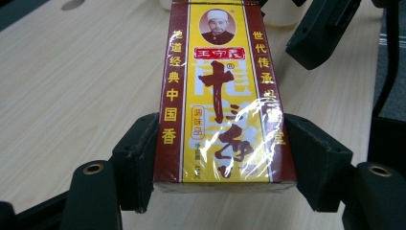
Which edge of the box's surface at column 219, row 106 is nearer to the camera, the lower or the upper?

Lower.

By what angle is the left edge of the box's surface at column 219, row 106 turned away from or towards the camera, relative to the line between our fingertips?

1° towards.

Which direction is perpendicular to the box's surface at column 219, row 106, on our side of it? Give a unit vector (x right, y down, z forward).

(0.02, -0.46, -0.89)

